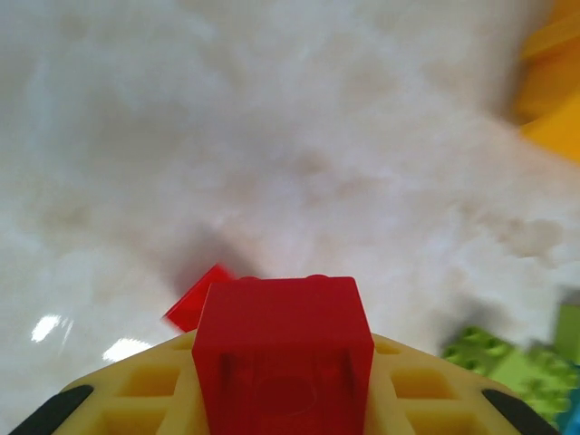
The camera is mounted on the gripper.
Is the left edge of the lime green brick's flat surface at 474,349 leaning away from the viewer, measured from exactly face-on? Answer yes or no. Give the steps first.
Normal (right, down, forward): (-0.58, -0.76, -0.30)
Result: yes
